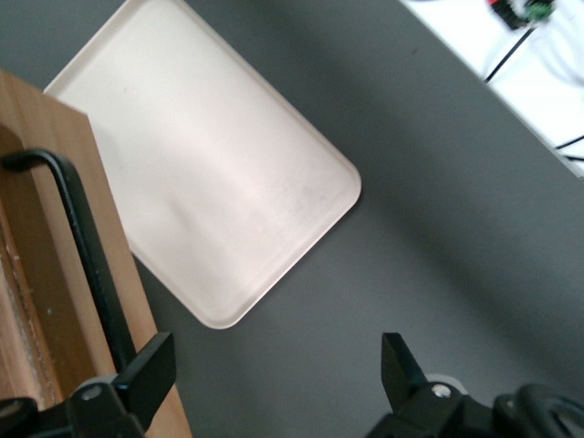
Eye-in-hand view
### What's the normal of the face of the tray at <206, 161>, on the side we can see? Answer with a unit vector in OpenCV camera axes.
(-0.05, 0.01, -1.00)

